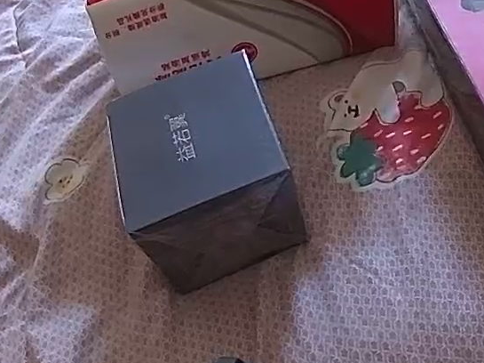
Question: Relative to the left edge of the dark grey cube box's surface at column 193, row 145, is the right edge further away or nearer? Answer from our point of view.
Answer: nearer

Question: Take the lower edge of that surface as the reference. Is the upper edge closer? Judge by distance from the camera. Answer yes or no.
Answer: no

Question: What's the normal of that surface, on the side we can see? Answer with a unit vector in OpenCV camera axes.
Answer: [-0.23, -0.49, -0.84]

